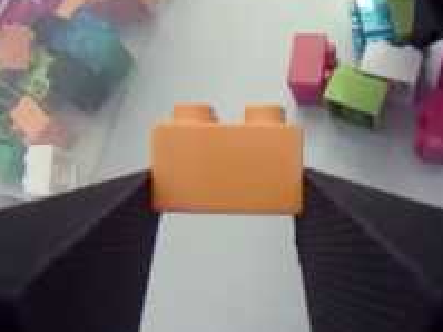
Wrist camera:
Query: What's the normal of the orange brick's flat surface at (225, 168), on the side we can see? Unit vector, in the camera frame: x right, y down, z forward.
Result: [-0.04, 0.01, -1.00]
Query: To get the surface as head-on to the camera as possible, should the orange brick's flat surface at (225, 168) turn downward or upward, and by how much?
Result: turn it 1 deg upward
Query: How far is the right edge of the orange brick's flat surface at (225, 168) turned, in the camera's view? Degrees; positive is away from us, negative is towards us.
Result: -2
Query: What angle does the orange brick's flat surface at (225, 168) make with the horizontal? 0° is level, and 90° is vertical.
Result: 23 deg
